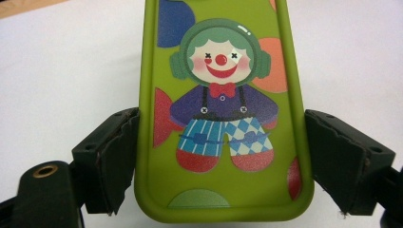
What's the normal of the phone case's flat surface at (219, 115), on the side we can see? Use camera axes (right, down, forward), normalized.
x=0.02, y=-0.25, z=-0.97

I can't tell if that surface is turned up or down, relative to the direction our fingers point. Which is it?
Up

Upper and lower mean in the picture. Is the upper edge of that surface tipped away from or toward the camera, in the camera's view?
Away

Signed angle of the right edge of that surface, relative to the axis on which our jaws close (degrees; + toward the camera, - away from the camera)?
-1

